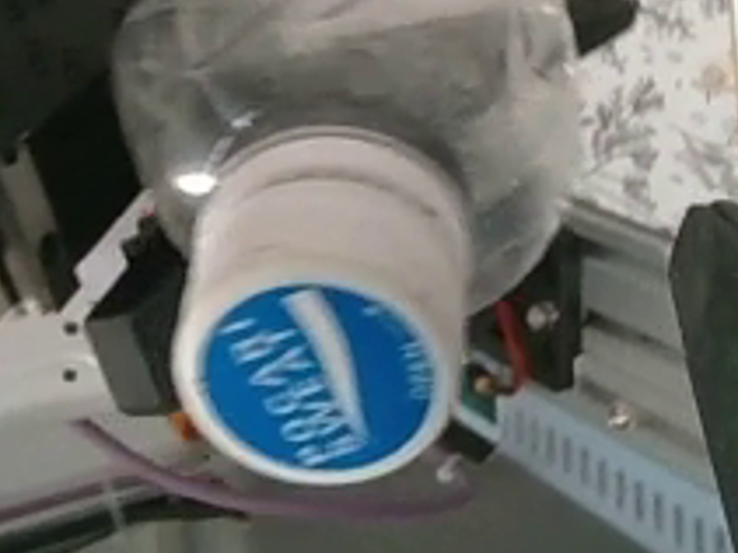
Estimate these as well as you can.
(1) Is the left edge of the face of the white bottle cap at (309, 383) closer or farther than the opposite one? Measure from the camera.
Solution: Farther
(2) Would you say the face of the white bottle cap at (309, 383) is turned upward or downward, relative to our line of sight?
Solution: Down
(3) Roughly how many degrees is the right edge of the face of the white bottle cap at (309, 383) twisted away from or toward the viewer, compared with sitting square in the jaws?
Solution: 6 degrees toward
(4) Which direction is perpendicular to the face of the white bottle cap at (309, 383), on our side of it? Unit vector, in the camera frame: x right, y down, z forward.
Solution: [-0.07, 0.59, -0.81]
